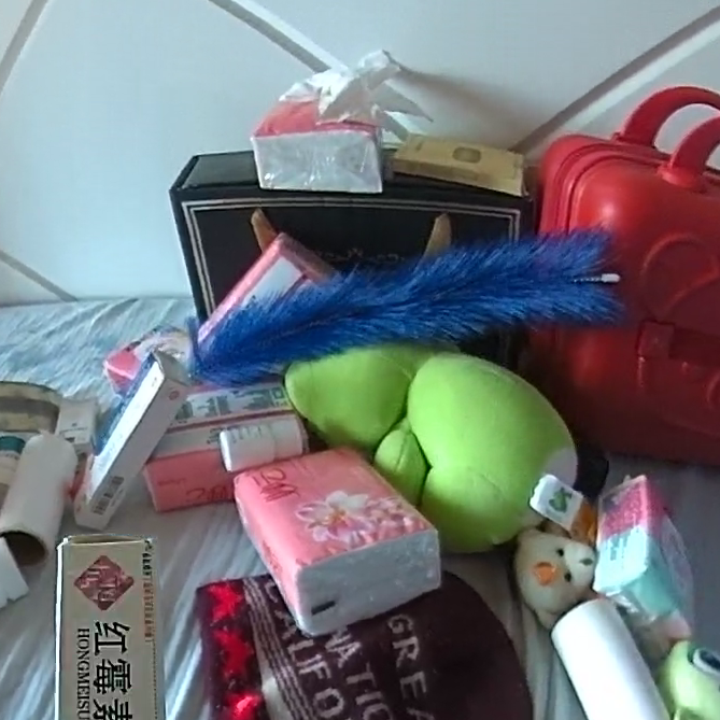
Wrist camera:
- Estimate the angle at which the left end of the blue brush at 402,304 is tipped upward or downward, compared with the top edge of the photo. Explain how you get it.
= Ends: left 186,360; right 618,270
Result: 12° downward
